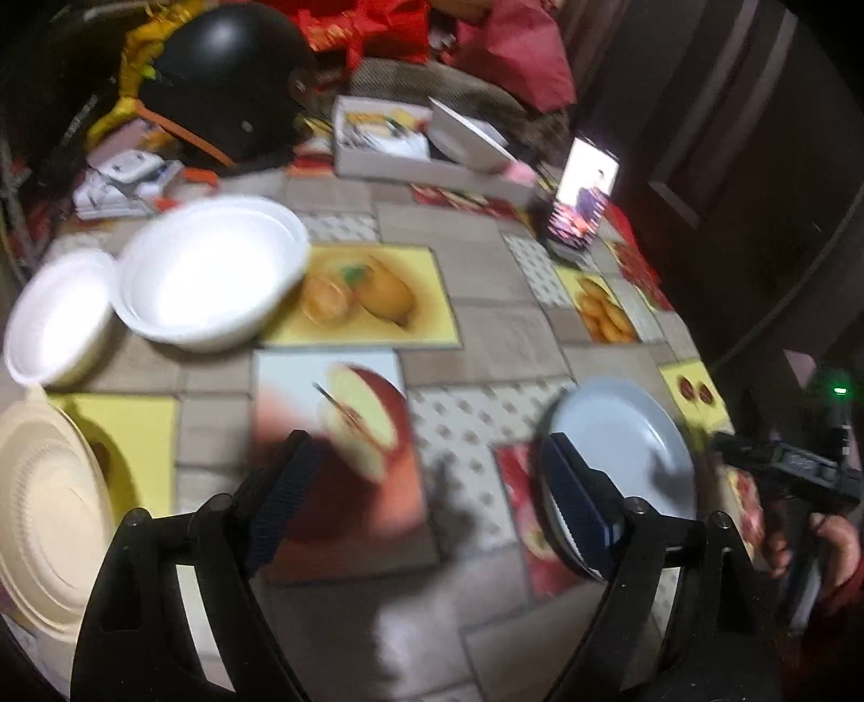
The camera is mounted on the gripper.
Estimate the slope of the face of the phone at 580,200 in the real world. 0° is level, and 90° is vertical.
62 degrees
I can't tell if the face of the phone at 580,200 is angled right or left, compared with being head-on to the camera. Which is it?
right
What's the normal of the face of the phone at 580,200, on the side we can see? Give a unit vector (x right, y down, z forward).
(0.10, 0.47, -0.88)
